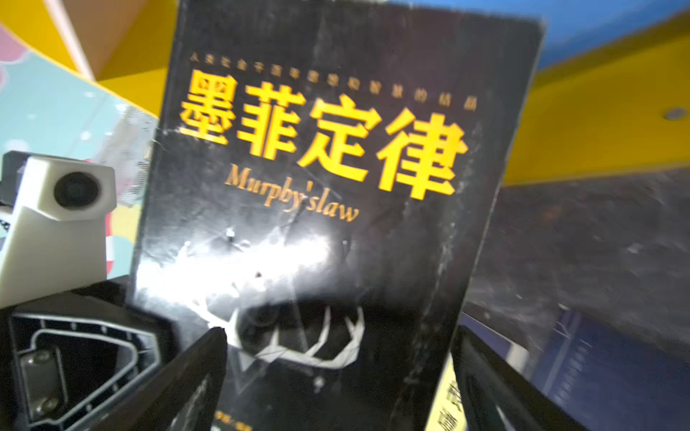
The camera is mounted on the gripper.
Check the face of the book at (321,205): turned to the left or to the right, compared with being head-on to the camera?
Left
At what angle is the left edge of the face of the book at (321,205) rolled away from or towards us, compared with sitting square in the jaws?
Away by 12°
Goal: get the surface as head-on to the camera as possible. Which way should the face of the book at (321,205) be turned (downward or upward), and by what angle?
Turn it up by 2°
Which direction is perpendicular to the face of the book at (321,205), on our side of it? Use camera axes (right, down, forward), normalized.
x=-0.17, y=0.07, z=-0.98
